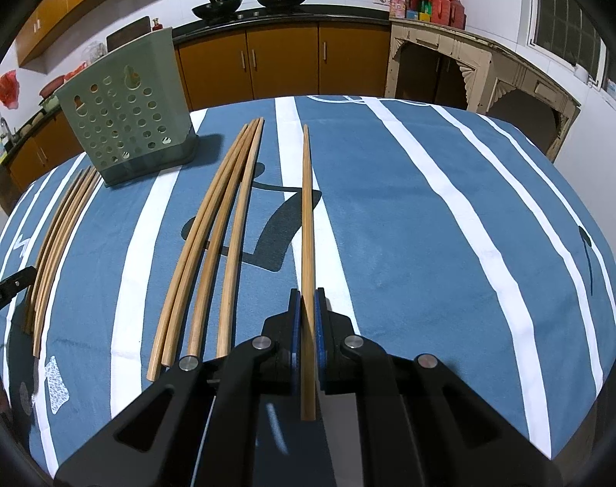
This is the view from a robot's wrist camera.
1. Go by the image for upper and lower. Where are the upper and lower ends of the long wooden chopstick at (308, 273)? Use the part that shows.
(306, 125) and (309, 420)
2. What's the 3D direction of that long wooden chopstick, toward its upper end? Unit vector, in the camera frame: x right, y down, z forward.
[-0.01, -0.81, 0.59]
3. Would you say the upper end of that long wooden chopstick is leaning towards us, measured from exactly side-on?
no
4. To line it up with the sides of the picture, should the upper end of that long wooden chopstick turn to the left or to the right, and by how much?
turn it 1 deg right
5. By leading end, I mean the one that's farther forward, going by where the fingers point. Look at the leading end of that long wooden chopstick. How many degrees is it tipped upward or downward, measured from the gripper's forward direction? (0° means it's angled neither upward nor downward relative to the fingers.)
37 deg up
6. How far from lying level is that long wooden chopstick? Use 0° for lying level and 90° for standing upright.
1 deg
